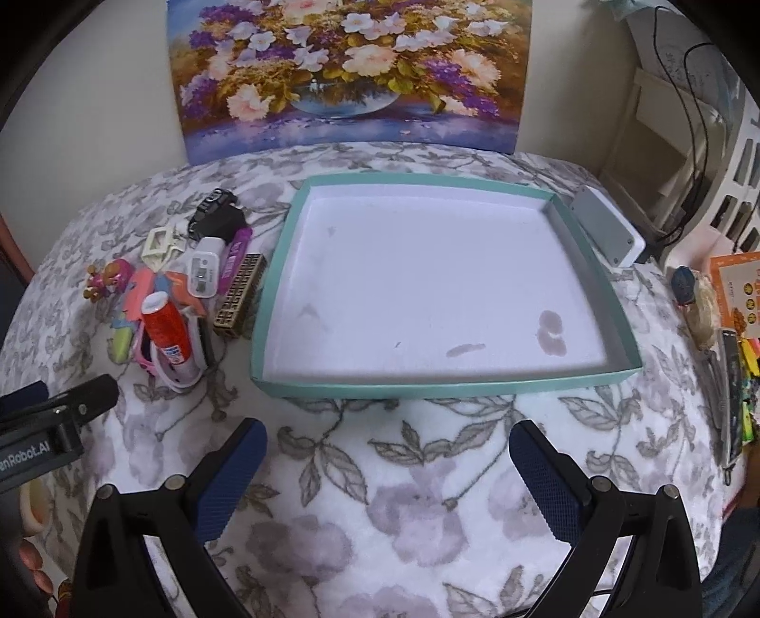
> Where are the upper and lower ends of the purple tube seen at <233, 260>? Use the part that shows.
<247, 226> and <220, 294>
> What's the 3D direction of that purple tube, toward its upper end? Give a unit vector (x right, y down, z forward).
[-0.03, -0.82, 0.57]
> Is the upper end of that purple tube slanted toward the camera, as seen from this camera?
No.
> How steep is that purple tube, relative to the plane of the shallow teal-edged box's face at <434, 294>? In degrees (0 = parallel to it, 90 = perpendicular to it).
0°.
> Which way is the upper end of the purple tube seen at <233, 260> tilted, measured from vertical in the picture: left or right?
Right.
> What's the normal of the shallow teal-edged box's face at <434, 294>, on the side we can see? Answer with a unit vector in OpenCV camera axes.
[-0.01, -0.57, -0.82]
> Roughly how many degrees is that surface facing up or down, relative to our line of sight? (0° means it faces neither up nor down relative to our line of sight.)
38° up.
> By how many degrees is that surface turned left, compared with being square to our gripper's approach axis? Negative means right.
-1
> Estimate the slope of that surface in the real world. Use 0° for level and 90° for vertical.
0°.
